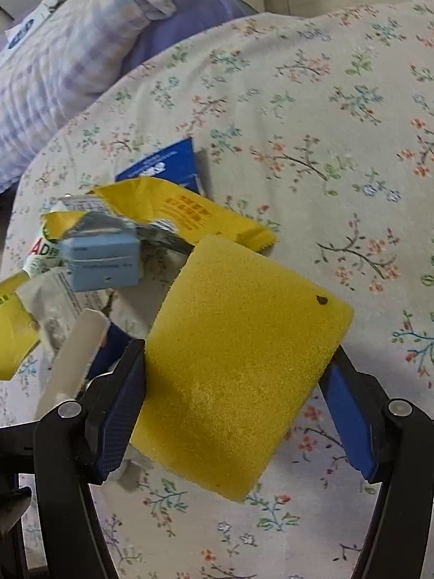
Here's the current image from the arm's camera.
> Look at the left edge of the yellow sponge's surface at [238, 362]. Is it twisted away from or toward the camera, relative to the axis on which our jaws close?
away
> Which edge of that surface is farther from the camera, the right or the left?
left
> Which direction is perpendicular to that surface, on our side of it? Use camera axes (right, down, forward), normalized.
[-0.23, -0.08, -0.97]
